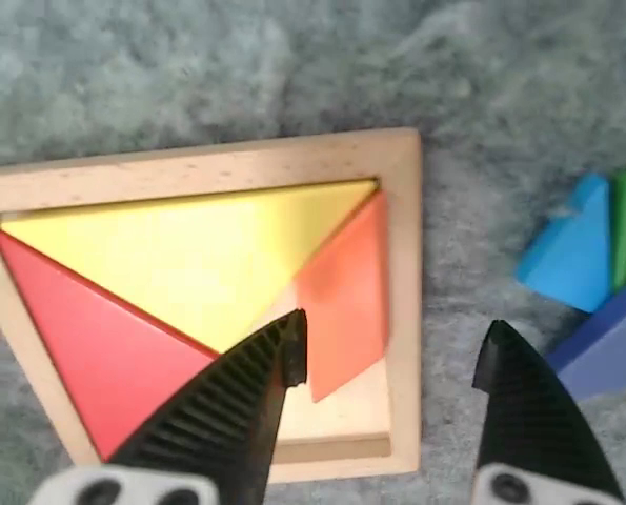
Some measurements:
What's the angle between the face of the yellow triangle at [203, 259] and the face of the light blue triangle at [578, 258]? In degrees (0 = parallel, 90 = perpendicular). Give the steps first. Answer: Normal (right, down, forward): x=-0.05, y=0.47, z=-0.88
Other normal: x=0.02, y=0.45, z=-0.89
Result: 5°
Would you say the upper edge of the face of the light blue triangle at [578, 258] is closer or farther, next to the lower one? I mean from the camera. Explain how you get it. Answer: Normal (right, down, forward): x=0.02, y=0.45, z=-0.89
Result: closer
